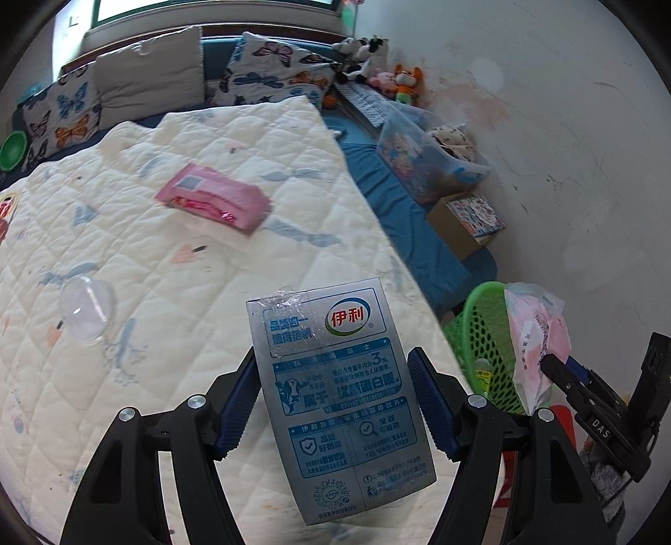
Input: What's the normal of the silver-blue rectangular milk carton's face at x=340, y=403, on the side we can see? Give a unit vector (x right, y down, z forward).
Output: (0.17, -0.43, -0.89)
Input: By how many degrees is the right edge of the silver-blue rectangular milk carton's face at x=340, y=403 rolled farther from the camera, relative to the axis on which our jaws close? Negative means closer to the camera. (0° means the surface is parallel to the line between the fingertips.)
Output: 9
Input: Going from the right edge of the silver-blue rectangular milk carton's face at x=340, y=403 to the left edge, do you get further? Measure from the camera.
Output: no
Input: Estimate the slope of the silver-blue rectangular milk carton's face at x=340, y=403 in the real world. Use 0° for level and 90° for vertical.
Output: 10 degrees
